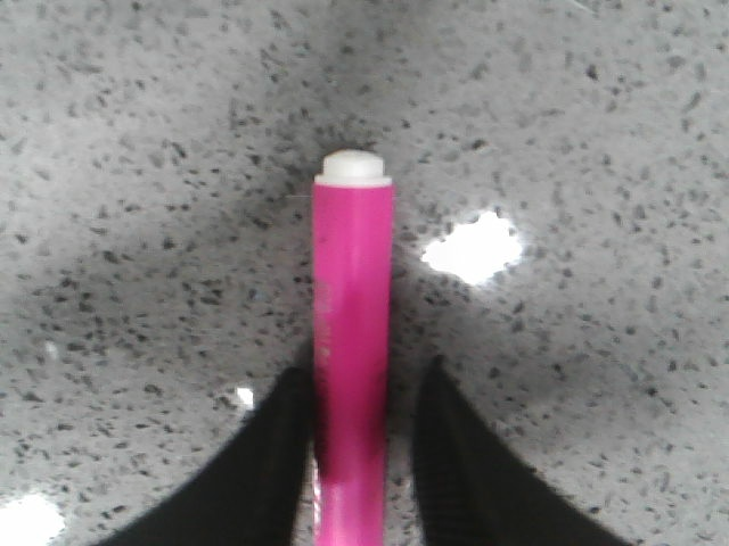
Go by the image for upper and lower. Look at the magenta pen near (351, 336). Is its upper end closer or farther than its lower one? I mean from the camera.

closer

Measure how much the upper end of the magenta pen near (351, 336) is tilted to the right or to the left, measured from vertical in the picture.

1° right

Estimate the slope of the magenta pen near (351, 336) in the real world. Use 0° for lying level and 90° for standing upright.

2°

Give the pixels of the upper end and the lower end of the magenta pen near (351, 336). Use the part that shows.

(353, 150) and (349, 545)

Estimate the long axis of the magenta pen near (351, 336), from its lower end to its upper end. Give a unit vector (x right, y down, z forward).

x=0.02, y=-0.97, z=-0.25

